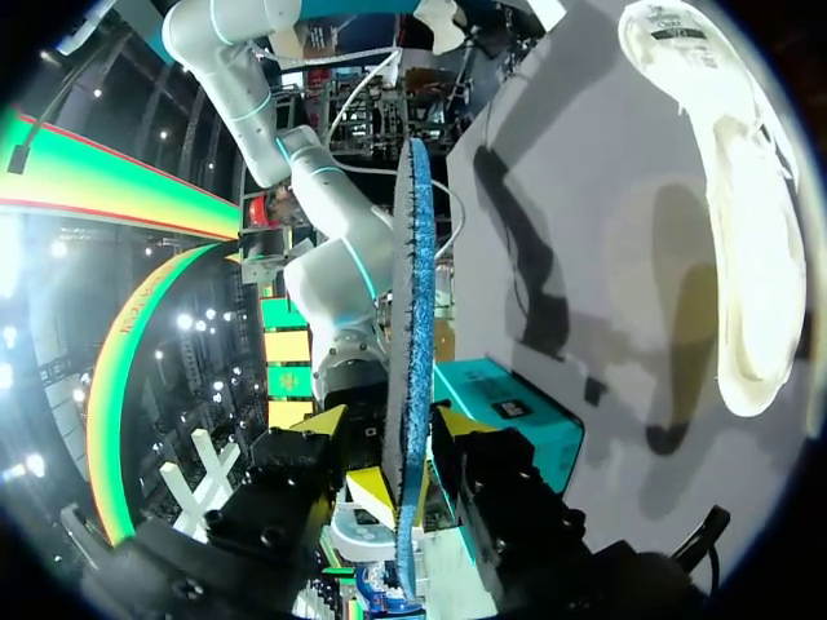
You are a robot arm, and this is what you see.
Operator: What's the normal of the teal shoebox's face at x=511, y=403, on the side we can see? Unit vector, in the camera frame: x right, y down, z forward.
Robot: [-0.04, -0.99, -0.15]
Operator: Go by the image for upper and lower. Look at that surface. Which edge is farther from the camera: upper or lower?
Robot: upper
